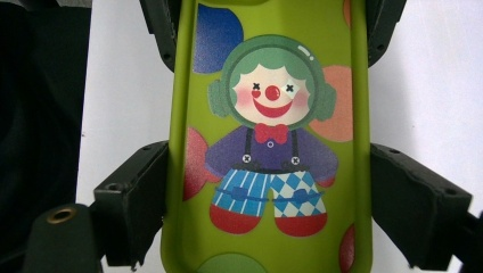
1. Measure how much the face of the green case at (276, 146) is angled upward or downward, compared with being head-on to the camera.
upward by 6°
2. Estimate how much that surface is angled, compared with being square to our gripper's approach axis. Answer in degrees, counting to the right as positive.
-1
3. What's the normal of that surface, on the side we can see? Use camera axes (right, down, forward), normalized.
x=0.00, y=-0.14, z=-0.99
